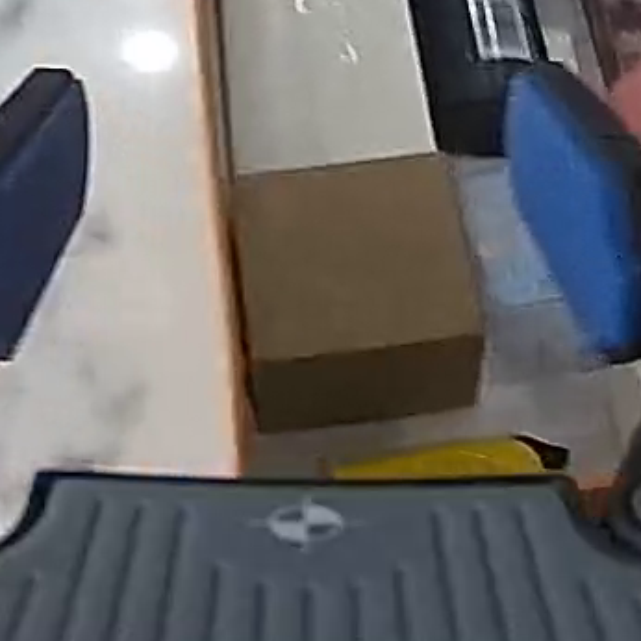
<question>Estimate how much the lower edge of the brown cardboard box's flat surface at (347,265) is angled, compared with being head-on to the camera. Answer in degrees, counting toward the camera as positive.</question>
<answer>31</answer>
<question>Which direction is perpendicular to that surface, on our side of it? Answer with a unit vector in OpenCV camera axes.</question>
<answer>(0.00, -0.48, -0.88)</answer>
